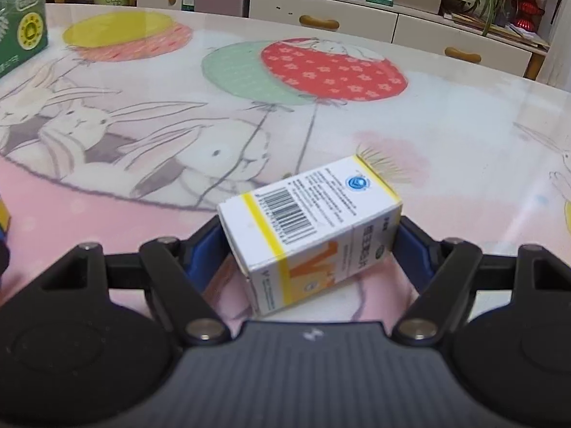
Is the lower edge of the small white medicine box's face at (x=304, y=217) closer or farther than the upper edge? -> Closer.
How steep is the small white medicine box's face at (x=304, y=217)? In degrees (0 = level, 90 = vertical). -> 8°.
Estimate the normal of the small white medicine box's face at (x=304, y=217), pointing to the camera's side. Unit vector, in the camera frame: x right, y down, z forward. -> (-0.05, -0.64, -0.77)
